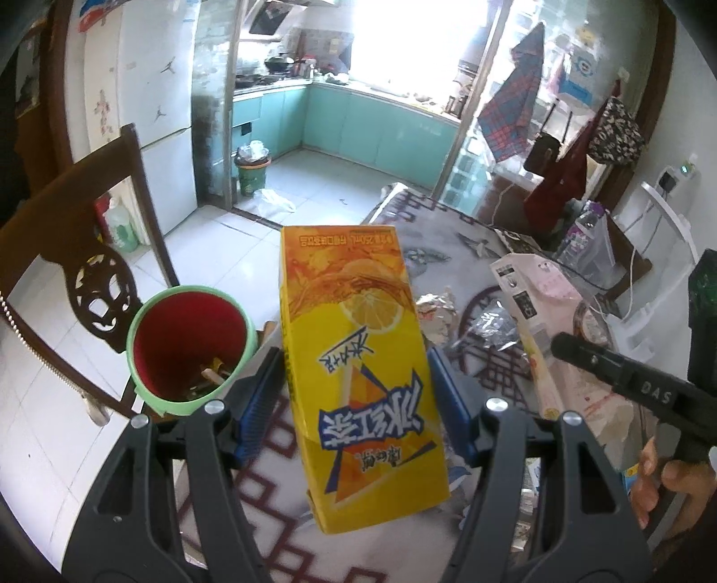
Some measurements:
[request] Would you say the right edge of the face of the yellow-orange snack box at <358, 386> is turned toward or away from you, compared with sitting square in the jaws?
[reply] Away
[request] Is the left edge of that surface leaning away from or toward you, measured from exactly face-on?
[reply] Toward
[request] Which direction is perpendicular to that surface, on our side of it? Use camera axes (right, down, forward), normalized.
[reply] x=0.23, y=-0.40, z=-0.89
